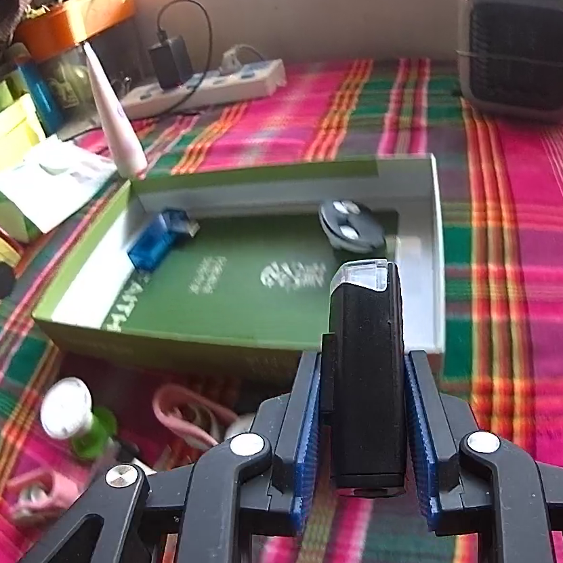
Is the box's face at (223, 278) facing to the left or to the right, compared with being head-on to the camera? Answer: left
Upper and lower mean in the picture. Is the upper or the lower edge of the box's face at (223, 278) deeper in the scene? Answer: upper
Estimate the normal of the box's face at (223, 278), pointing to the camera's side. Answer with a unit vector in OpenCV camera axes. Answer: x=-0.24, y=-0.66, z=-0.71
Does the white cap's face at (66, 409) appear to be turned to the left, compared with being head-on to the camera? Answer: yes
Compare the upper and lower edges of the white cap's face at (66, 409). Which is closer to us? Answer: lower
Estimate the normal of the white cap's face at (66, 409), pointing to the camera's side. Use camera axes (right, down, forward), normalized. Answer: x=-0.22, y=-0.68, z=-0.69
